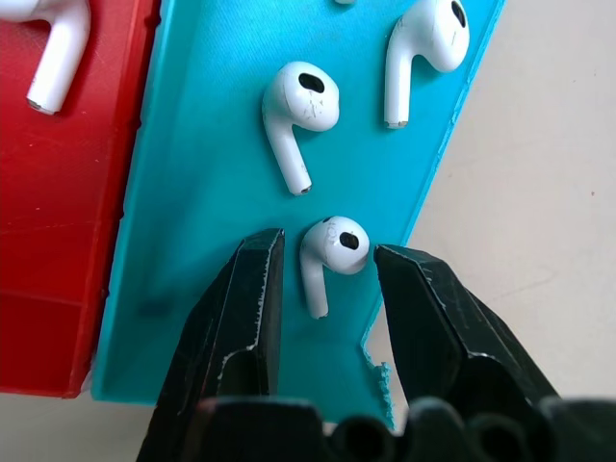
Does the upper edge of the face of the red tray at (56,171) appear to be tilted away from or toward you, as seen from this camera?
toward me
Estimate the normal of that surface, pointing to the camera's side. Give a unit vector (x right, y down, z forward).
x=0.15, y=0.31, z=-0.94
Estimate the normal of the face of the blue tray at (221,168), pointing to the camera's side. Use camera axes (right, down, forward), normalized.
x=0.22, y=0.29, z=-0.93
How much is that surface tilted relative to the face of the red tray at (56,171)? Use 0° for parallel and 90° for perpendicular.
5°
